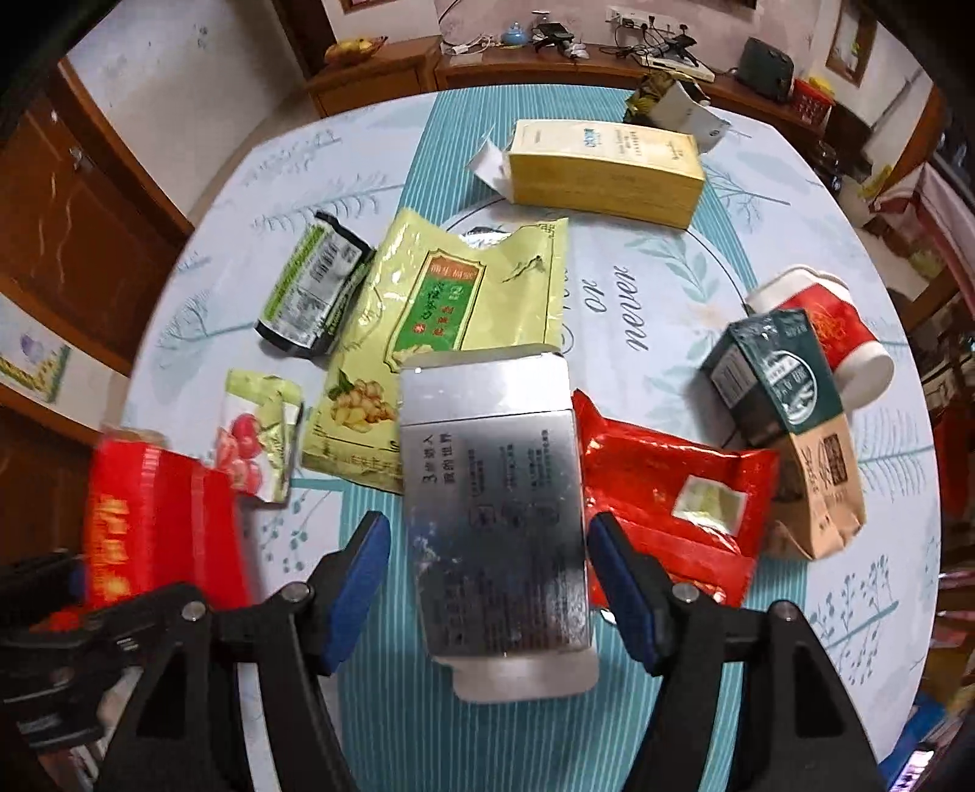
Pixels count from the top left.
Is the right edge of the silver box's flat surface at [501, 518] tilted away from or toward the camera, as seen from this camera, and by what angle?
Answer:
3 degrees toward the camera
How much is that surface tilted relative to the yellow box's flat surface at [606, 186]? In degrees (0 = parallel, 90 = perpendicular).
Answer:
71 degrees
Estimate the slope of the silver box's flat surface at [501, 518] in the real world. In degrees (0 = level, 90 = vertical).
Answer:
11 degrees
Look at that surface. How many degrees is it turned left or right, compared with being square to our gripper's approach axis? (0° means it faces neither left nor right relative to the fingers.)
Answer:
5 degrees left
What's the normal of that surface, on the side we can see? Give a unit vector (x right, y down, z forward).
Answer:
(-0.08, -0.17, -0.98)
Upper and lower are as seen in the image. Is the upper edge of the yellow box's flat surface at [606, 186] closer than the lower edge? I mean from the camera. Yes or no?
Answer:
Yes
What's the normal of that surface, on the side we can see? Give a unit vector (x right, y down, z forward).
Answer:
(-0.19, 0.86, -0.47)
